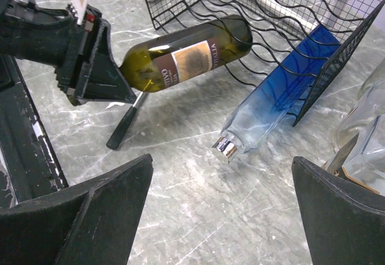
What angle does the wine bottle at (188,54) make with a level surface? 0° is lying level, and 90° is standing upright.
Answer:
2°
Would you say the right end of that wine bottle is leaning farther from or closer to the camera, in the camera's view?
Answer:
Farther
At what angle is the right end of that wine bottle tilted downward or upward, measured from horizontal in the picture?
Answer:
22° up
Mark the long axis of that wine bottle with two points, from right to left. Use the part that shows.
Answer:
(250,30) and (125,79)
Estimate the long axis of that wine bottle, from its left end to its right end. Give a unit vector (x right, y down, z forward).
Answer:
(0.88, -0.45, 0.16)
